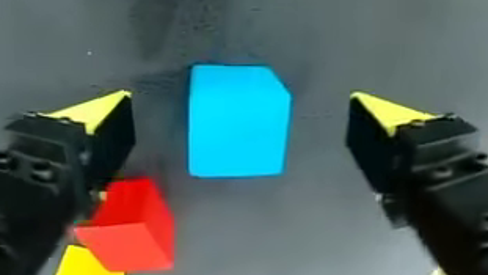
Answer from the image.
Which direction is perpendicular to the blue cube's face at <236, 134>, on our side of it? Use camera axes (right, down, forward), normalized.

x=0.14, y=0.47, z=-0.87

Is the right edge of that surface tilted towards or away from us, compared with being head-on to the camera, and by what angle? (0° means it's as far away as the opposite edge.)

7° away

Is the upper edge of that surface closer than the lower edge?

Yes

